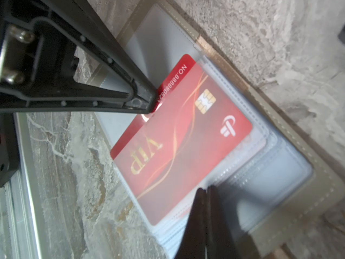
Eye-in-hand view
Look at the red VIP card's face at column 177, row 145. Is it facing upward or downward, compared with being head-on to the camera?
downward
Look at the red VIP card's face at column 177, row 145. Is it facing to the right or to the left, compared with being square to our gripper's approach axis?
to the left
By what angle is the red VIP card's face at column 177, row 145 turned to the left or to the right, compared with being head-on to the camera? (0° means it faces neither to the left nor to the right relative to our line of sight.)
32 deg to the left
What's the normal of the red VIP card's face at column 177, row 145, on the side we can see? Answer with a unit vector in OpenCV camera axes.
[-0.55, 0.10, -0.83]
